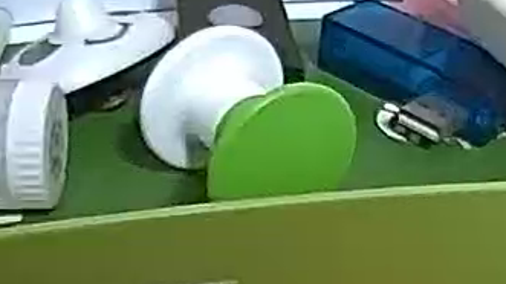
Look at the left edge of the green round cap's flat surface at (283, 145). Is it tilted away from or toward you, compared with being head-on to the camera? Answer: toward me
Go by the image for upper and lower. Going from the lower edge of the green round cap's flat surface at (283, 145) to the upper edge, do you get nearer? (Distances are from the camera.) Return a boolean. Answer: true
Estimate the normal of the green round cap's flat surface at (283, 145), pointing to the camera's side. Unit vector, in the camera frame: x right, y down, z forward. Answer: (0.50, 0.39, -0.77)
